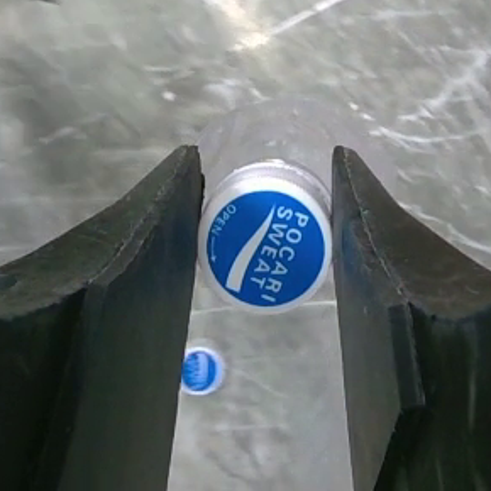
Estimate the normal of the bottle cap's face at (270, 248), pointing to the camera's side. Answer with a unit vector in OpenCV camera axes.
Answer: [-0.13, 0.39, -0.91]
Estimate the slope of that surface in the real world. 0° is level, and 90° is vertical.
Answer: 16 deg
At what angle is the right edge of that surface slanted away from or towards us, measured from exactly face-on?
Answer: Towards by 6 deg
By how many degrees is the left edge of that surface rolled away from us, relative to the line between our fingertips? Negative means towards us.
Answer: 3
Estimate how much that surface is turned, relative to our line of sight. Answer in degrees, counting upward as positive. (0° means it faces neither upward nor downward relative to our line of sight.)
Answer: -23
